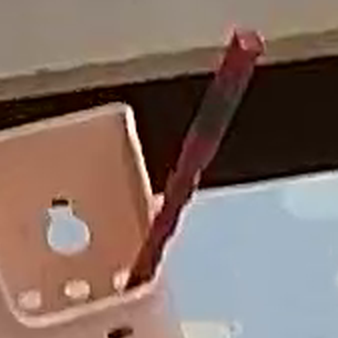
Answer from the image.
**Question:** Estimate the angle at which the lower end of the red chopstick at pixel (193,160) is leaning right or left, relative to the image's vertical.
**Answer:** 25 degrees left

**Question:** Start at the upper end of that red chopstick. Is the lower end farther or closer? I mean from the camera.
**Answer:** farther

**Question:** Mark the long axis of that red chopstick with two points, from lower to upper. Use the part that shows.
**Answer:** (133,289) and (252,30)

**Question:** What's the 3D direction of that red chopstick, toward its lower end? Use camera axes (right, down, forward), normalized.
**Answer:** [-0.28, 0.63, 0.72]

